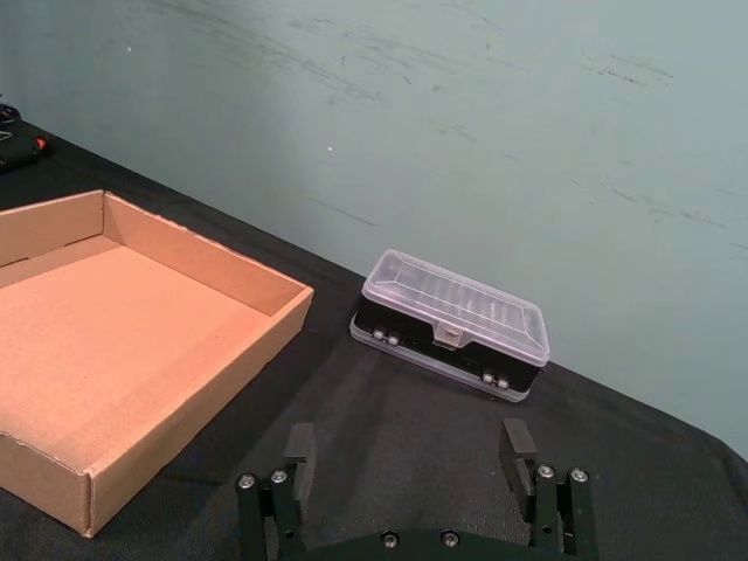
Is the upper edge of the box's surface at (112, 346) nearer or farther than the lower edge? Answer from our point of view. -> Farther
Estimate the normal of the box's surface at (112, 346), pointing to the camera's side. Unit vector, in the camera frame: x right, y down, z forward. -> (0.31, -0.84, -0.44)
